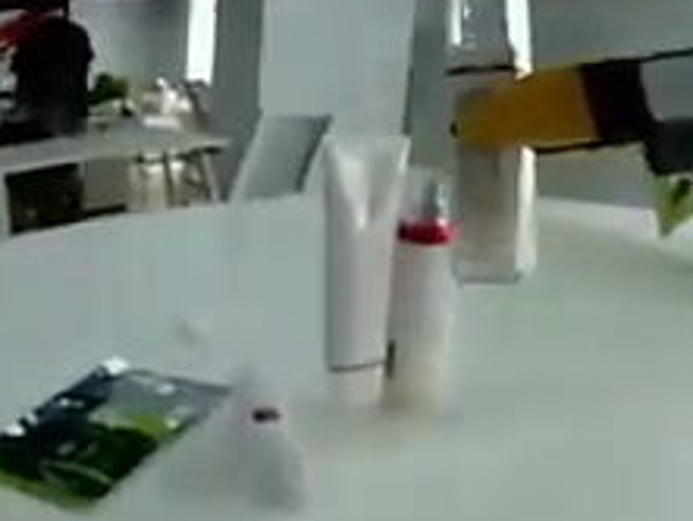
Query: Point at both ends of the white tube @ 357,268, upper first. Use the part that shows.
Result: 363,137 and 353,400
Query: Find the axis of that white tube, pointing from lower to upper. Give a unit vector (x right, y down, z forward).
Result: (0.02, -0.97, -0.24)
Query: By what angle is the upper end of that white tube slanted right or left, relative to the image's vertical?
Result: 2 degrees right
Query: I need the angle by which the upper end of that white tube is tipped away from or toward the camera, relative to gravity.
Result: 2 degrees away
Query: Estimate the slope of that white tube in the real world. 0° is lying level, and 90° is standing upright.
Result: 88 degrees
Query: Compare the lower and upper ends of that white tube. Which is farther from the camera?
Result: lower
